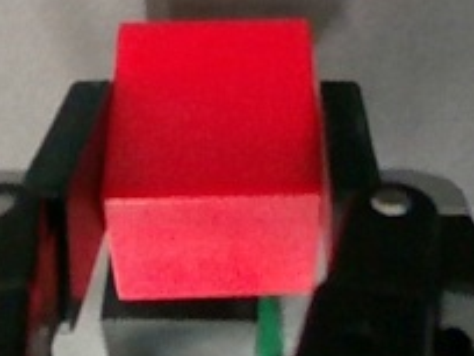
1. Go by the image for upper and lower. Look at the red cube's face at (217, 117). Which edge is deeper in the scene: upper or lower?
upper
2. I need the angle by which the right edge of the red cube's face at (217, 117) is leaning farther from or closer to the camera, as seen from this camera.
closer by 1°
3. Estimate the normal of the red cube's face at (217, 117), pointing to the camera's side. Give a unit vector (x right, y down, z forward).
x=-0.01, y=-0.43, z=-0.90
